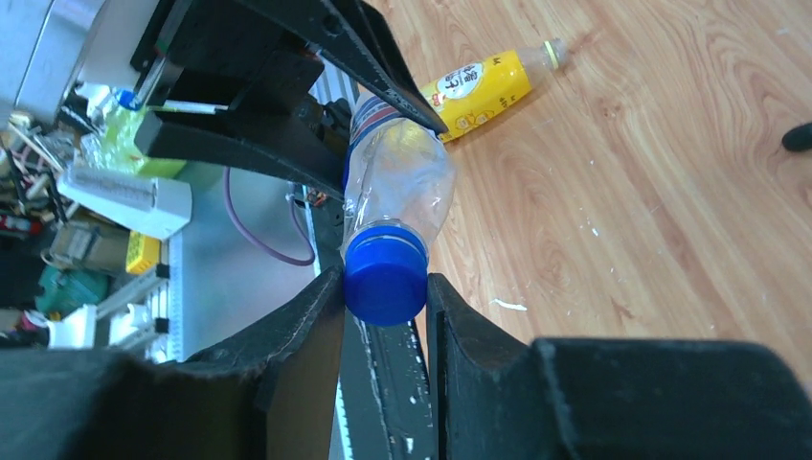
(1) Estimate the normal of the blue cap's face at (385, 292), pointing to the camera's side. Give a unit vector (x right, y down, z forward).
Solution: [0.04, 0.48, -0.87]
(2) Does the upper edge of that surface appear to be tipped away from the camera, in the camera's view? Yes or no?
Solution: no
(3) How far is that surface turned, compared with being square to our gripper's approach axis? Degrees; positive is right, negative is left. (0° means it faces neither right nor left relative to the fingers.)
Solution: 2
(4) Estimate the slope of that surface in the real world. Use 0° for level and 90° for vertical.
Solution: 56°
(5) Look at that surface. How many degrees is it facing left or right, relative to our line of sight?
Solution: 0°
